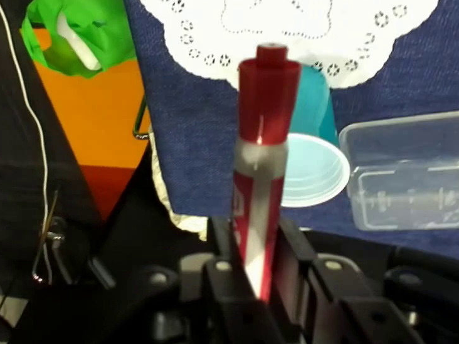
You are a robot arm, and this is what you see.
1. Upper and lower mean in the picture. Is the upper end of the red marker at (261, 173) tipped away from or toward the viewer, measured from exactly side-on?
Toward
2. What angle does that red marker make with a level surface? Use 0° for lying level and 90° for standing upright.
18°
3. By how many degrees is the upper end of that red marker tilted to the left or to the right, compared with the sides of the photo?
3° right
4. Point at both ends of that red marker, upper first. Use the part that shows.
(268, 44) and (254, 299)
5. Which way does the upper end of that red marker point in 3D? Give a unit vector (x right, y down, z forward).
x=0.01, y=-0.88, z=-0.48
